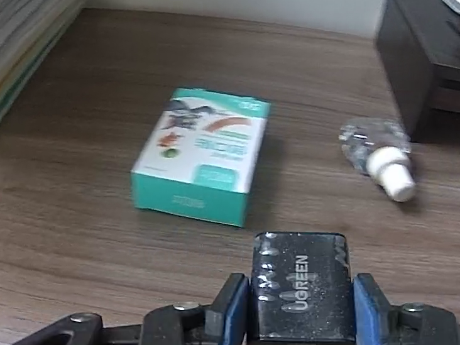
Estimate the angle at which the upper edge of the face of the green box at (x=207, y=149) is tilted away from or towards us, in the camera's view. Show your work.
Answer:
Normal (right, down, forward): (0.06, -0.74, -0.67)
Result: Away from us by 51 deg
